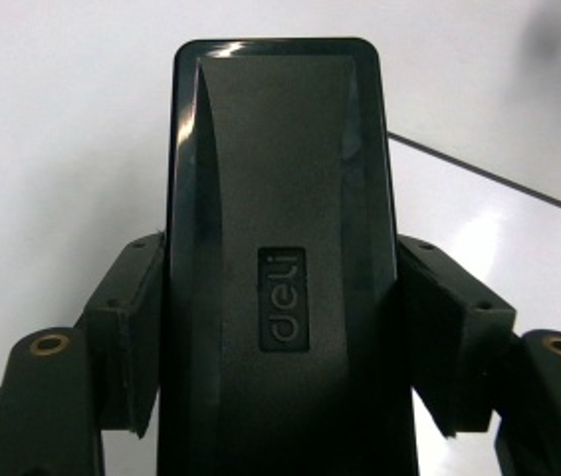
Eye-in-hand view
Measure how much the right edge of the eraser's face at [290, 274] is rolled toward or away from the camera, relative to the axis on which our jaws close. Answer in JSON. {"direction": "away", "degrees": 2}
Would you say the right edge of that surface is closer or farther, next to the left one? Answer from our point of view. farther
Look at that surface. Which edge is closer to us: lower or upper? the lower edge
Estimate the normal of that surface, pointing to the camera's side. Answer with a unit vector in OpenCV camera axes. (0.12, -0.25, -0.96)
